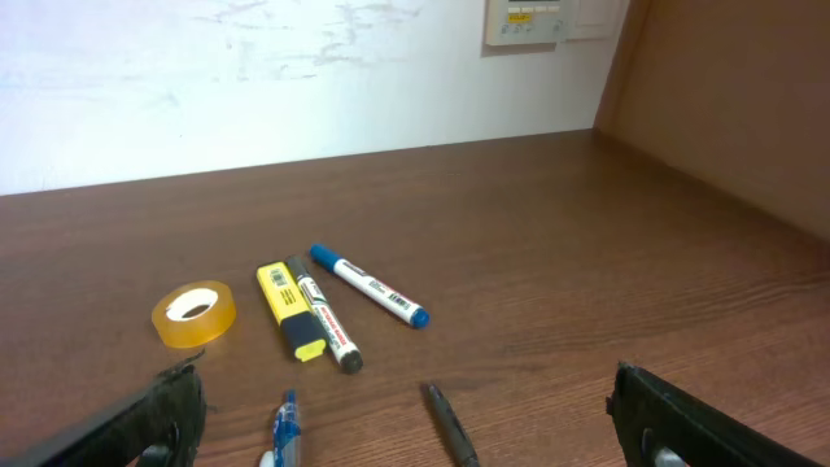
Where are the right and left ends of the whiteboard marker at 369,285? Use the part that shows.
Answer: 427,323 and 312,247
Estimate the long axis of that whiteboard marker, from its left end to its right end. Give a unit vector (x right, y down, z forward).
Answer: x=0.74, y=0.38, z=-0.56
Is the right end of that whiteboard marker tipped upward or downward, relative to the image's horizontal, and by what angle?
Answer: 33 degrees downward
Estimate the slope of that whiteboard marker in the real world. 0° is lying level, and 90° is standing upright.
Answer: 0 degrees
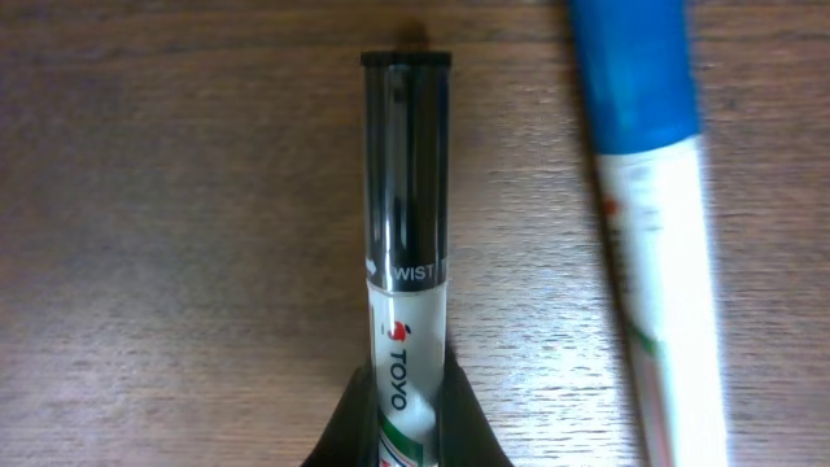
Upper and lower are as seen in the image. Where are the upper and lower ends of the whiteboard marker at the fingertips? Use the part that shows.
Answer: 402,51 and 407,466
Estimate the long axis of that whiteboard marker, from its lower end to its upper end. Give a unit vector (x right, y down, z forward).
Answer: x=-0.01, y=-0.97, z=-0.24
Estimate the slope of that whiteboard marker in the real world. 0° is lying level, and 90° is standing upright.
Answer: 7 degrees
